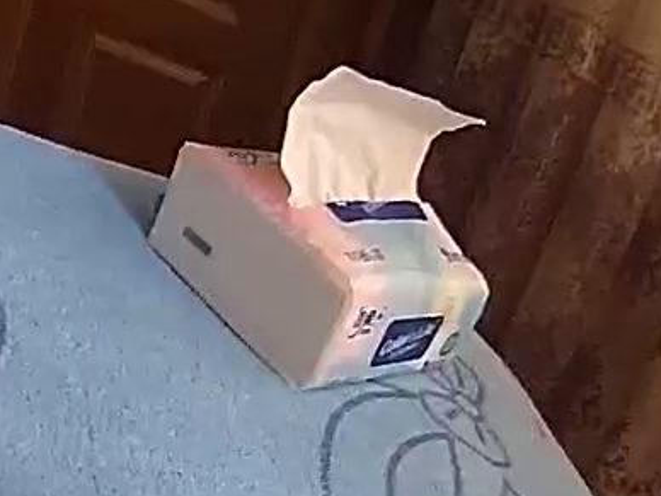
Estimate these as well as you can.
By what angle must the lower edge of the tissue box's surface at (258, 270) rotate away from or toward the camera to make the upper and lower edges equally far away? 0 degrees
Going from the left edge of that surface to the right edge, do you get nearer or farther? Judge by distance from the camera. nearer
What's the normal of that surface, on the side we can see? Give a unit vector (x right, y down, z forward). (-0.51, -0.03, -0.86)
